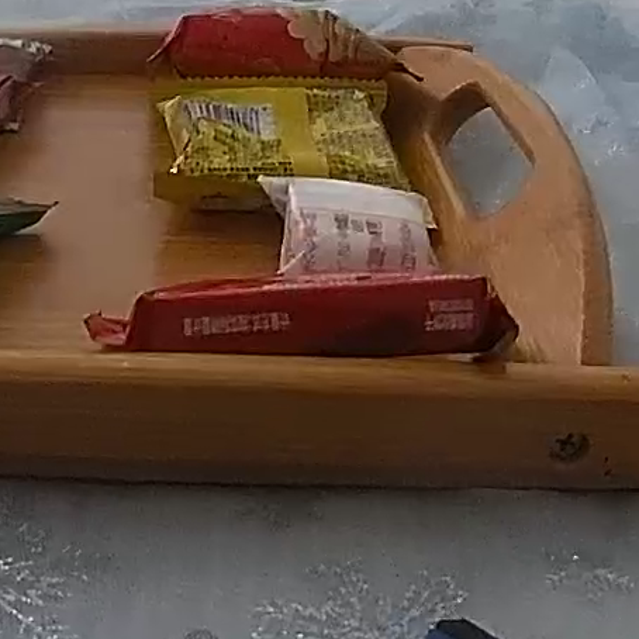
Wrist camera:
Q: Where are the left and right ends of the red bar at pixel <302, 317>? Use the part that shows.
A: <85, 319> and <518, 316>
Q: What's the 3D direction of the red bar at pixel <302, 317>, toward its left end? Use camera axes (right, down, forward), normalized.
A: x=-1.00, y=0.01, z=0.01
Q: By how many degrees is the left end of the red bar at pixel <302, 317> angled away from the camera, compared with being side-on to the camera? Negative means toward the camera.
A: 2
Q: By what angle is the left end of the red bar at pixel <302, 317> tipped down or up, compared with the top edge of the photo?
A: 0°
